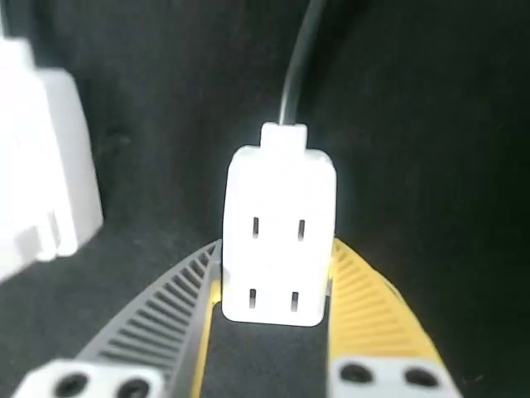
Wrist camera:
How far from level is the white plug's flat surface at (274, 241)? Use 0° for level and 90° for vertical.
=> 3°
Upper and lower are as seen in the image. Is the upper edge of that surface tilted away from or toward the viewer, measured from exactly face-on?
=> Toward
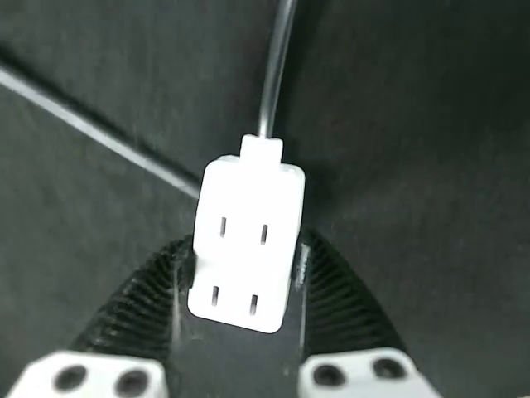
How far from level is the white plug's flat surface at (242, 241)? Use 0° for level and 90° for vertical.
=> 21°
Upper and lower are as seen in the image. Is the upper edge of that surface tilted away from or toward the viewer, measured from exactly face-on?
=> Toward
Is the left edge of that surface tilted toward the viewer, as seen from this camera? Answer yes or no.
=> No
